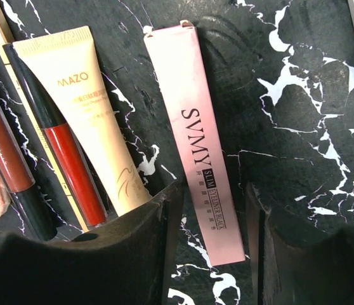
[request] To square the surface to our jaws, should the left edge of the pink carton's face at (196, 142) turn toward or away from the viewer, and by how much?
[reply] turn it toward the viewer by 3°
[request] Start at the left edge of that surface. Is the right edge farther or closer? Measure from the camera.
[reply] closer
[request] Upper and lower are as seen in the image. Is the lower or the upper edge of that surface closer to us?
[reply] the upper edge
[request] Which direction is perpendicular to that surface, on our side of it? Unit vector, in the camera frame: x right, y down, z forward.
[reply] (-0.19, 0.44, -0.87)
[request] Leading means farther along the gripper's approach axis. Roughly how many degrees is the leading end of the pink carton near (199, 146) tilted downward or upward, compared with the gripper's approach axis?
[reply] upward by 66°
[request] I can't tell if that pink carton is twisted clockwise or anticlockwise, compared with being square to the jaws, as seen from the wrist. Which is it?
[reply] anticlockwise
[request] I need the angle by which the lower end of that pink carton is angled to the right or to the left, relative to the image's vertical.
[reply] to the right by 15°
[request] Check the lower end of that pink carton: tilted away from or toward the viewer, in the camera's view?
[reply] away from the viewer
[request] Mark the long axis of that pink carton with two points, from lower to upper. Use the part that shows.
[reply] (230, 264) and (167, 24)
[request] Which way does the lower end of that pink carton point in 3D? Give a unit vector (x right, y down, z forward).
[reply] (0.26, 0.88, 0.39)
